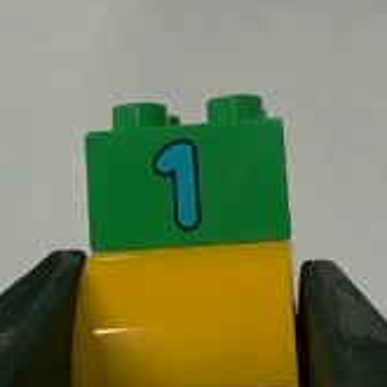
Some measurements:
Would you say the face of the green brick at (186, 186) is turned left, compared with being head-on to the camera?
yes
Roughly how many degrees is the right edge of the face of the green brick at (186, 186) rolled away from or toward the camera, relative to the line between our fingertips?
5 deg toward
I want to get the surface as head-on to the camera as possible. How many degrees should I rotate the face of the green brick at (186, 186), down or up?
turn it 8 deg down
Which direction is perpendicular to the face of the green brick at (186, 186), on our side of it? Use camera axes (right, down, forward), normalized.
(-0.14, -0.13, -0.98)
